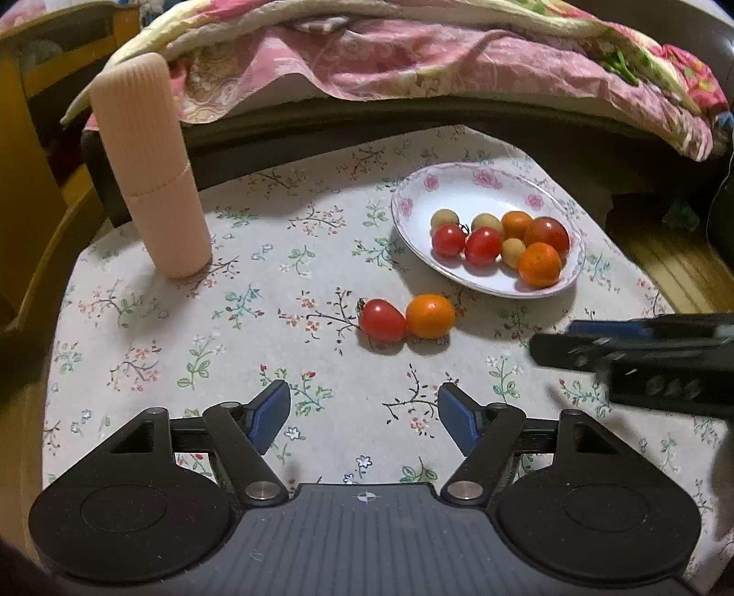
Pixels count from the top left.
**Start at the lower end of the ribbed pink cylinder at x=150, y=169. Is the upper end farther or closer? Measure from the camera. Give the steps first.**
Ends: upper x=125, y=61; lower x=189, y=275
Axis, lower to upper (right, down, forward): x=0.07, y=-0.64, z=-0.77
Result: Closer.

